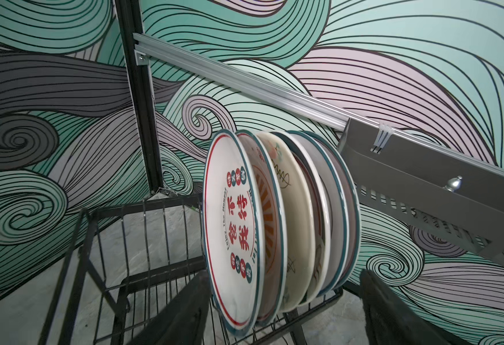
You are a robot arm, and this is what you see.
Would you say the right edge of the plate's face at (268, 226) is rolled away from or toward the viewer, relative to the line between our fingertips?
toward the viewer
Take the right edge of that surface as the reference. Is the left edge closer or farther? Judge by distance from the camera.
farther
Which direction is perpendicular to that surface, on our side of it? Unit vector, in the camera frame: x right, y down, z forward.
[-0.87, 0.00, -0.50]
